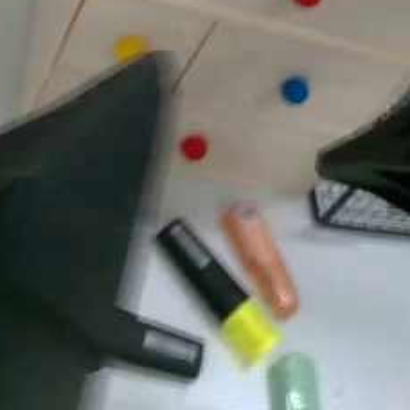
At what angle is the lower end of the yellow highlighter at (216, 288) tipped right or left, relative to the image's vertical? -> 39 deg right
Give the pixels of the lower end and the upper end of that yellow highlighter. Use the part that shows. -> (269, 353) and (165, 225)
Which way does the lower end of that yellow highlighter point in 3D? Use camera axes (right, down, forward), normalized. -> (0.64, 0.74, -0.18)
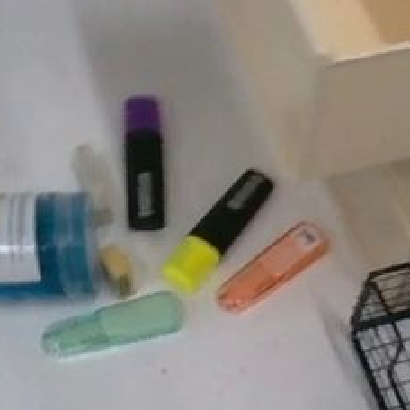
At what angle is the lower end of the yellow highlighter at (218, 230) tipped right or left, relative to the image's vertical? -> 39 deg left
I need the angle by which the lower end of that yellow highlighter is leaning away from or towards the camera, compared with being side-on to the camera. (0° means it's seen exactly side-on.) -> 29 deg towards
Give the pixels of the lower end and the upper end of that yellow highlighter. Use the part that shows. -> (172, 286) and (264, 174)
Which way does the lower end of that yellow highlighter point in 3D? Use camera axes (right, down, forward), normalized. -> (-0.57, 0.66, -0.49)
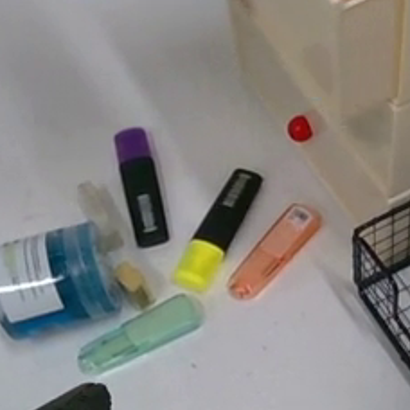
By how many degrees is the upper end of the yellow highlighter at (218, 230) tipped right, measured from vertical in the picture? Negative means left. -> 30
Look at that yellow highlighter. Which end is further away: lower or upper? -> upper
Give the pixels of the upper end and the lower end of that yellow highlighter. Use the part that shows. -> (251, 170) and (184, 289)
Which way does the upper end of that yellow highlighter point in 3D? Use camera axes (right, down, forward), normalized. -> (0.45, -0.75, 0.49)
